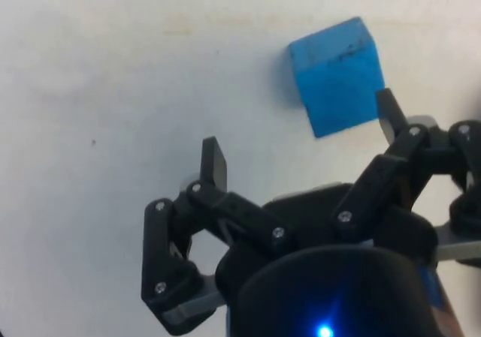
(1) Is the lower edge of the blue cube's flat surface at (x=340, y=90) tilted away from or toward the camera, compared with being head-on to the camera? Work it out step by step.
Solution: Normal (right, down, forward): (-0.11, 0.55, -0.83)
Result: away from the camera
